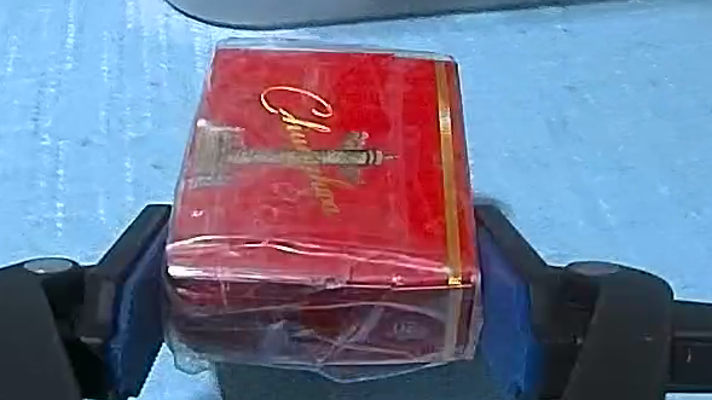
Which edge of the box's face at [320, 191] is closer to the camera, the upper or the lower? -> the lower edge
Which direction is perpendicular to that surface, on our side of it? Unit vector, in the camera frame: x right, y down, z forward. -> (0.03, -0.67, -0.74)
